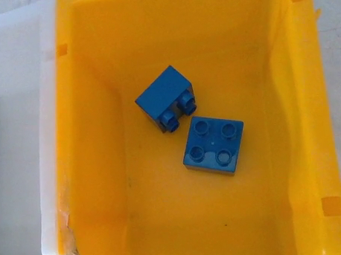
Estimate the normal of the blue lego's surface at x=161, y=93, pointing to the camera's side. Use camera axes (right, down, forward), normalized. [-0.16, -0.29, -0.94]
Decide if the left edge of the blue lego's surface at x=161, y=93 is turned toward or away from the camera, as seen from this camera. Away
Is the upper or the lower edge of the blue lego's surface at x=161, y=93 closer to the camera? Lower
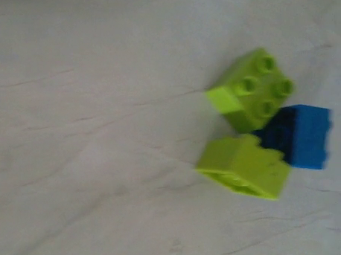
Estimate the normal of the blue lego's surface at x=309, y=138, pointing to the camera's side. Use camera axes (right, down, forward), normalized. [0.43, -0.09, -0.90]
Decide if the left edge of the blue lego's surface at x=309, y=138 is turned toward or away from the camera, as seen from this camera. Toward
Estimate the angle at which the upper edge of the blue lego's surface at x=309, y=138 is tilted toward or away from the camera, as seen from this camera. Away by 3°
